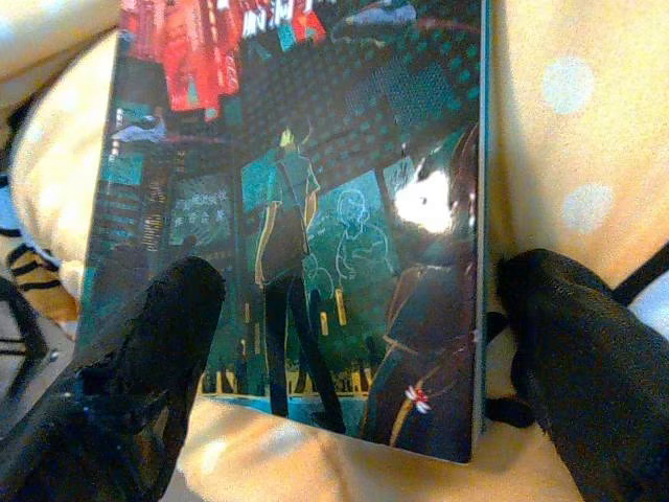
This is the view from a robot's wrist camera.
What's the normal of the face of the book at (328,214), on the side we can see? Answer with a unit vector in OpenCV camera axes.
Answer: (-0.60, -0.10, -0.80)
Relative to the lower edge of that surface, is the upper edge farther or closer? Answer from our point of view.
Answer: Farther.
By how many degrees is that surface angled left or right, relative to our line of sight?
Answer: Left by 38 degrees.
